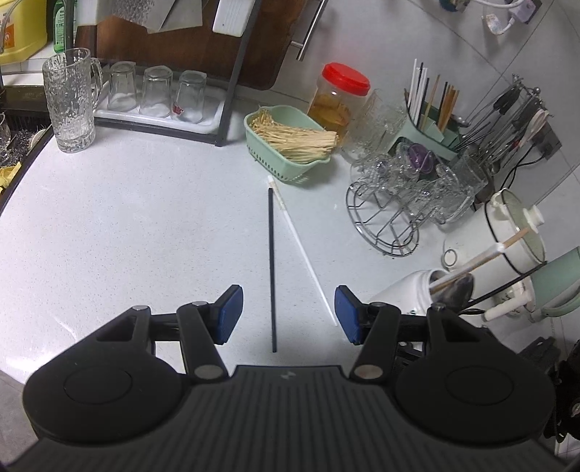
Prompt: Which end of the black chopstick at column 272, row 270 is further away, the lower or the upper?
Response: Upper.

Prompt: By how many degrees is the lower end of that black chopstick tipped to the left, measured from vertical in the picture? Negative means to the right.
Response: -2

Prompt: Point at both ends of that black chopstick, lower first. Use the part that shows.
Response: column 274, row 352 and column 270, row 187

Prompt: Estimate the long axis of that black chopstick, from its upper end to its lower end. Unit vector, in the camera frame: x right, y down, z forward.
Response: x=0.05, y=0.85, z=-0.52

